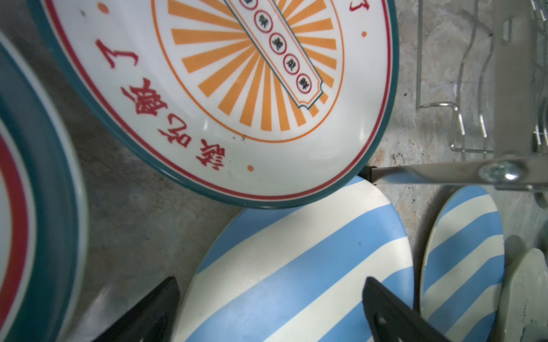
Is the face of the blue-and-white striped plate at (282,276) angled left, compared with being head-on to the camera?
no
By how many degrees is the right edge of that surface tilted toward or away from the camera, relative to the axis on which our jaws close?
away from the camera by 24 degrees
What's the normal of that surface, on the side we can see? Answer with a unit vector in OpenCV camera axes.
x=0.44, y=0.01, z=-0.90
